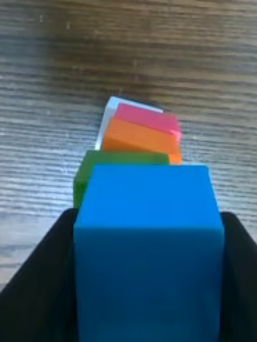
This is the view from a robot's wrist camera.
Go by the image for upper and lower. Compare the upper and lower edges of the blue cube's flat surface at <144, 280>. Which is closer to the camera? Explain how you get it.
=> Normal (right, down, forward): [-0.01, 0.32, -0.95]
Result: The upper edge.
